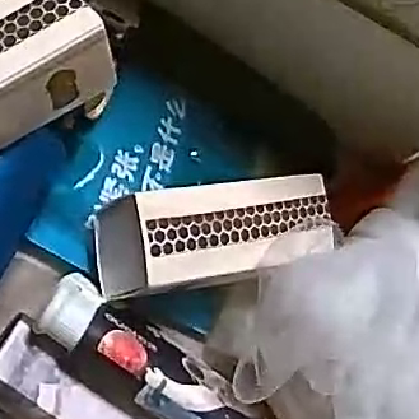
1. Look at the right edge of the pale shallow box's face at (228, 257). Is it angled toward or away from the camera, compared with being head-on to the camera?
Away from the camera.
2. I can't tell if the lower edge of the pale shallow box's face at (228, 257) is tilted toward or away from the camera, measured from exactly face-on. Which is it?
Toward the camera.
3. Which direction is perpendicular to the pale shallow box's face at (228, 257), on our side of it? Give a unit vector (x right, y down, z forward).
x=0.56, y=-0.27, z=-0.78
